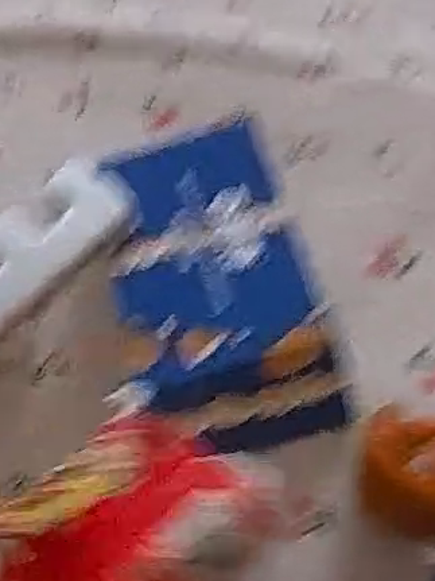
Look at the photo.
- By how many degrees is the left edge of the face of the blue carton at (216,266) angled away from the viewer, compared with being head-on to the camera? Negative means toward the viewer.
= 12
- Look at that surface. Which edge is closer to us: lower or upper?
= the lower edge
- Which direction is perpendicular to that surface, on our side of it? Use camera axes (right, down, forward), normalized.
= (-0.15, -0.61, -0.78)
